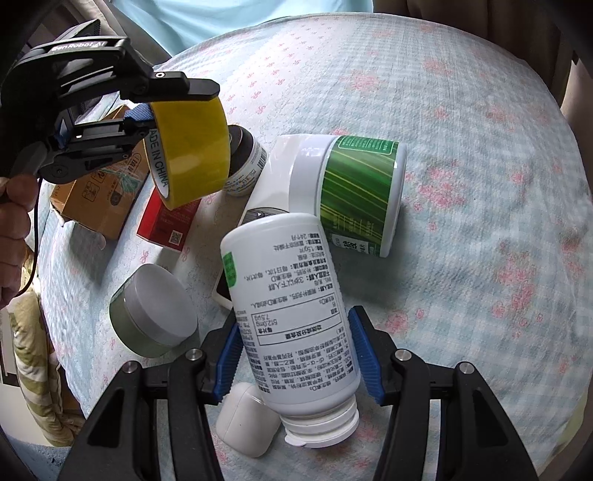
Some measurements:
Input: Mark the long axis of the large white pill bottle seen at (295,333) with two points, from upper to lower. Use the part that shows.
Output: (266,217) and (328,446)
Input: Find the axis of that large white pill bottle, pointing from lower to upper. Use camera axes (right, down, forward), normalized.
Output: x=-0.25, y=-0.95, z=0.19
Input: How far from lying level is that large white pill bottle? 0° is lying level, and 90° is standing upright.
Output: 13°
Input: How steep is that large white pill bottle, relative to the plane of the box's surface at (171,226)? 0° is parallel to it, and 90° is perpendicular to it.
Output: 27°
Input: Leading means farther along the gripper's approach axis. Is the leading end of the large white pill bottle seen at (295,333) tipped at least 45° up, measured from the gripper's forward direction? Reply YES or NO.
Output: YES
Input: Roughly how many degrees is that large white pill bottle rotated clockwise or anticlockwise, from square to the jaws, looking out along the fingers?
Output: anticlockwise by 16°
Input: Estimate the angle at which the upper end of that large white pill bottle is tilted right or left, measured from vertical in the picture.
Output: left by 15°
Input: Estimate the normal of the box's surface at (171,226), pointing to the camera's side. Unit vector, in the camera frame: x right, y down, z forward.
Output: x=0.81, y=0.16, z=-0.57
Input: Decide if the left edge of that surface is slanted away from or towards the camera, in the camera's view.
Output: towards the camera
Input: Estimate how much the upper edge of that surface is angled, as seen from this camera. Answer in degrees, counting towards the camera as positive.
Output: 7
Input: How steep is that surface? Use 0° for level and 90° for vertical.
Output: 77°
